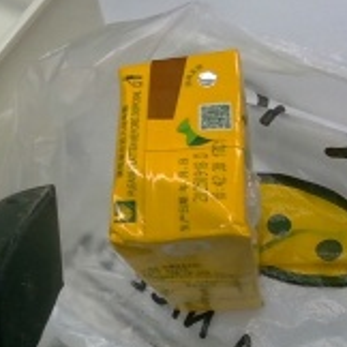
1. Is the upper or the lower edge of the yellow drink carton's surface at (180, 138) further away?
The upper edge.
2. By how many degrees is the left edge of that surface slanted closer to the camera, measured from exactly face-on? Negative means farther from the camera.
-10
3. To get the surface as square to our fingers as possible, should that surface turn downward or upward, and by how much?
Turn it 42° downward.
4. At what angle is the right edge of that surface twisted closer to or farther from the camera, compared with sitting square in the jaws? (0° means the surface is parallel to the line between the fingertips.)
8° closer to the camera.
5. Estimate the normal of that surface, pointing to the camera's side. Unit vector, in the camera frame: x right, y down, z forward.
x=-0.16, y=-0.46, z=-0.87
